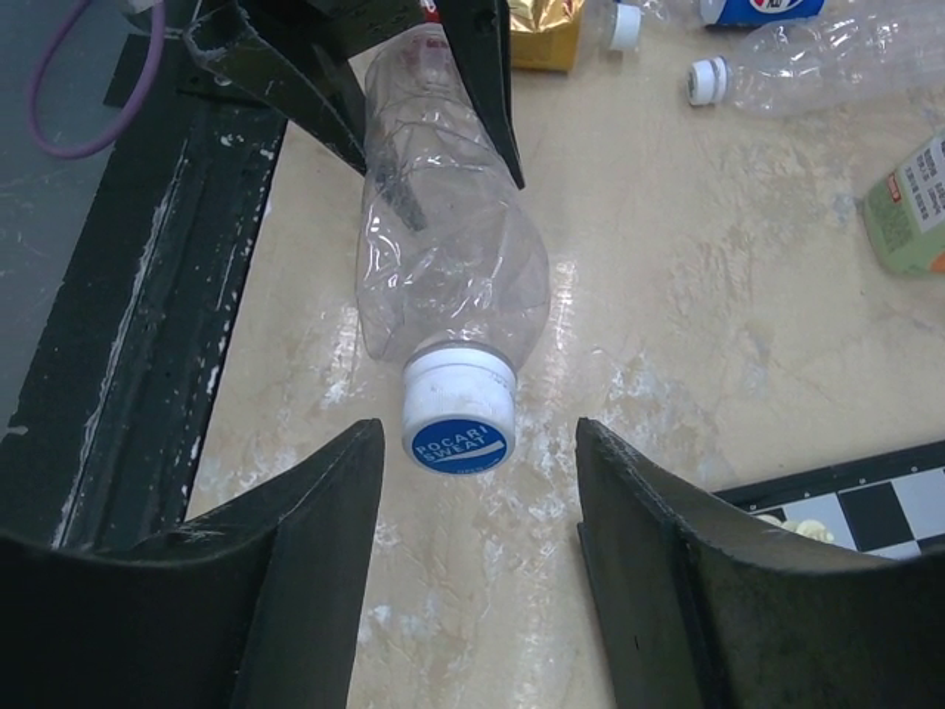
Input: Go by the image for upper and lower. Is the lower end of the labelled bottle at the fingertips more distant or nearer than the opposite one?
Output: nearer
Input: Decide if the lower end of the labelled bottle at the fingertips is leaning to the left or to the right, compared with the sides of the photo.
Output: right
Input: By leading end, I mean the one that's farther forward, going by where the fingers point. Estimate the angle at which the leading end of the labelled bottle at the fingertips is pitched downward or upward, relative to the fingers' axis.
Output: 9 degrees up
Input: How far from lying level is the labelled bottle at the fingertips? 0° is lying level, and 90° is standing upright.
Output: 15 degrees
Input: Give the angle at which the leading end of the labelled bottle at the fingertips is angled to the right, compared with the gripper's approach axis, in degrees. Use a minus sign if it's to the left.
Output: -8
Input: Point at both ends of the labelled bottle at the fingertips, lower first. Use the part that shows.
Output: [476, 472] and [413, 26]
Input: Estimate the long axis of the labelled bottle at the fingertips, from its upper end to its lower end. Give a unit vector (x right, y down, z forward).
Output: x=0.13, y=0.84, z=-0.53
